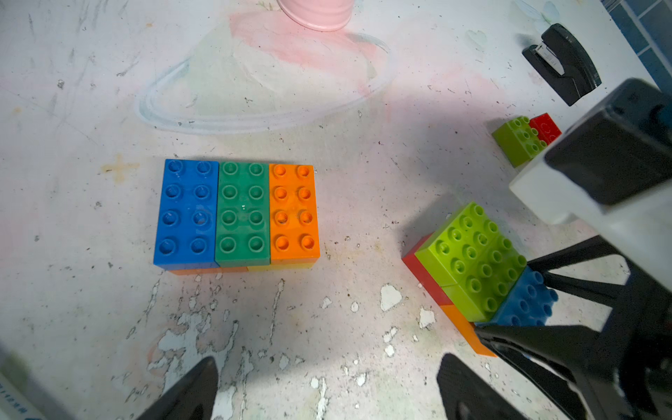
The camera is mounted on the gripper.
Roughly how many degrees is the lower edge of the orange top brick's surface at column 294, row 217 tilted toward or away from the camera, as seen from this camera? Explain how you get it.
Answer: Normal (right, down, forward): (0.22, -0.36, -0.91)
Result: 20 deg toward
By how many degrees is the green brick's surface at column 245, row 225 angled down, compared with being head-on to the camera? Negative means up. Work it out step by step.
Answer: Normal (right, down, forward): (0.23, -0.38, -0.90)
Result: -19
